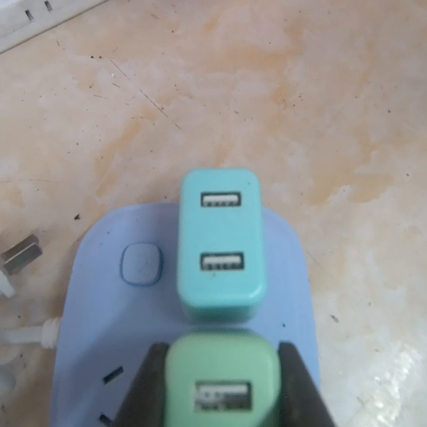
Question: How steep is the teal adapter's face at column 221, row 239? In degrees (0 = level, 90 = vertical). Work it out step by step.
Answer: Normal (right, down, forward): (0.03, -0.36, -0.93)
Up: (-0.01, -0.34, -0.94)
Result: 3°

